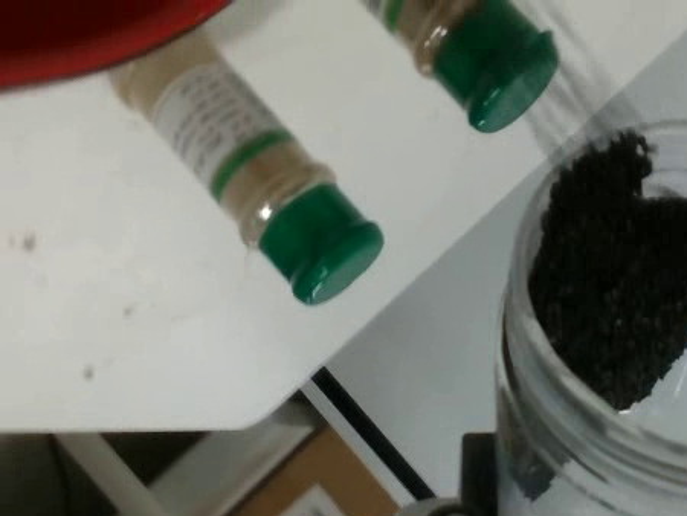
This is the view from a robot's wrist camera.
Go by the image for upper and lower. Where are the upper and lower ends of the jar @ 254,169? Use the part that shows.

146,43 and 352,282

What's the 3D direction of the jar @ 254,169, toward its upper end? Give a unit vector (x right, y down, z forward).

(-0.62, -0.72, 0.31)

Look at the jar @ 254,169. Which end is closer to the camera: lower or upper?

The lower end.

